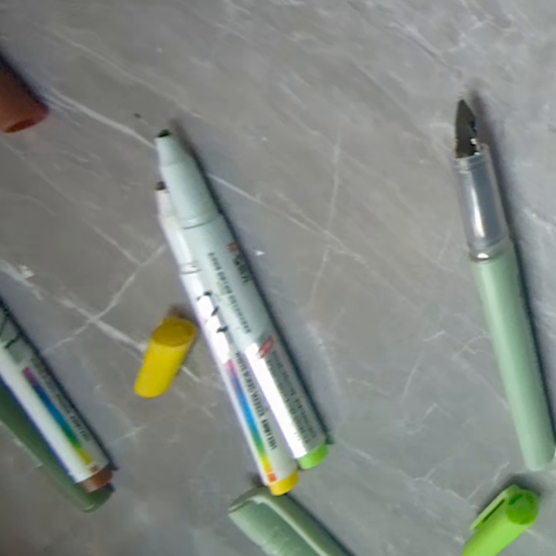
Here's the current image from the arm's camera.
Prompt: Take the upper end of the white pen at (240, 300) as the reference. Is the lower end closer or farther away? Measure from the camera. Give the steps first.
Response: Ends: lower (319, 463); upper (159, 132)
Axis, upper to lower (right, down, forward): [0.39, 0.86, 0.33]
Result: farther away

